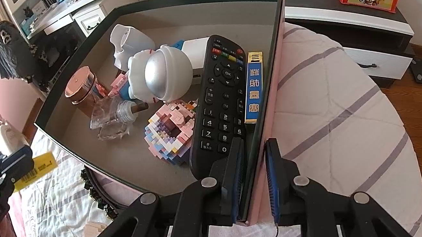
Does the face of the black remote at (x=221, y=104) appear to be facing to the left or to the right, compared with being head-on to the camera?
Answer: to the right
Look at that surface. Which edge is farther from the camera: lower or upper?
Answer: the upper edge
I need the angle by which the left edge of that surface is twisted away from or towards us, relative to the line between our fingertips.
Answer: 28 degrees towards us
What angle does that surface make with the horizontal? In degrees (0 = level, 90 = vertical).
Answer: 34 degrees
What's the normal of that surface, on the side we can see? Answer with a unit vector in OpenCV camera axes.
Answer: x=0.31, y=-0.44, z=-0.84
